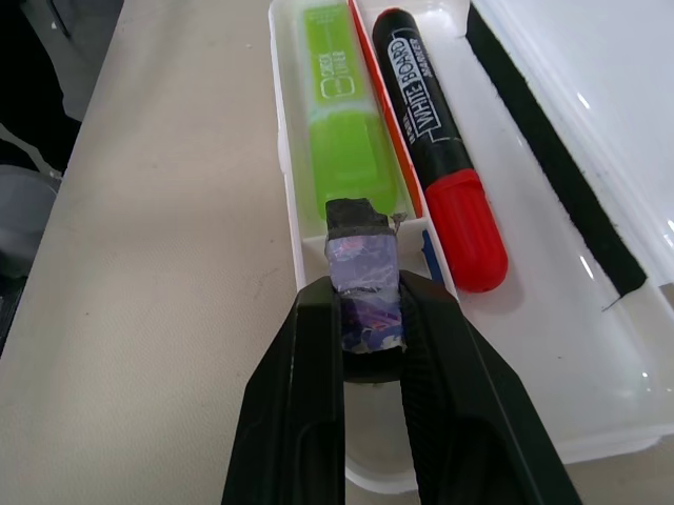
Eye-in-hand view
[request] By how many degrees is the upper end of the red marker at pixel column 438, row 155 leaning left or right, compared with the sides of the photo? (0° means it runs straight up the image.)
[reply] 20 degrees left
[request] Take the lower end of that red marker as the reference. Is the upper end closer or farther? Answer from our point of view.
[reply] Farther
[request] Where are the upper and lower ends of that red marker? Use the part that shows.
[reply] column 384, row 11 and column 488, row 290
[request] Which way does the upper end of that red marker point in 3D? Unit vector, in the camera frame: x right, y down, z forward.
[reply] [-0.17, -0.88, 0.45]
